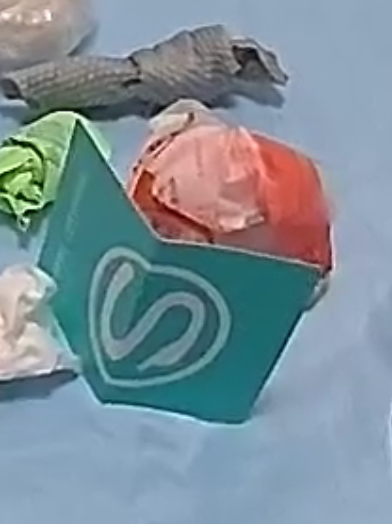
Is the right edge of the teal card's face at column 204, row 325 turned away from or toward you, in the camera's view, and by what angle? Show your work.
Normal (right, down, forward): (0.02, 0.67, -0.74)
Result: 2° away
